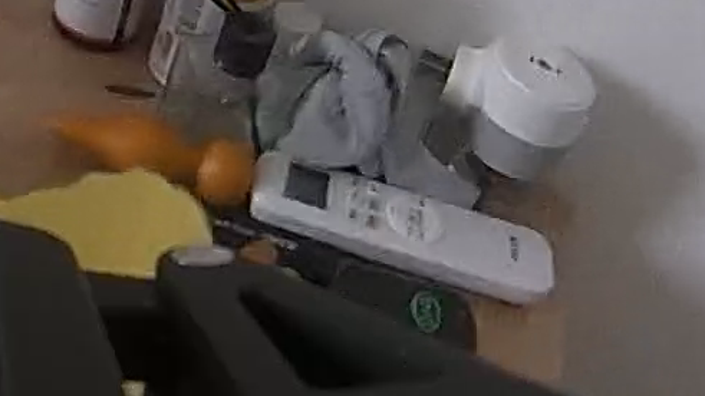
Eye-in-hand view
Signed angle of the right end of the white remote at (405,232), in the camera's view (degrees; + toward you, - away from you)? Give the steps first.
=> Ends: right (556,281); left (252,180)
Axis, left to right (right, down, forward): x=0.93, y=0.32, z=0.20
Result: -15
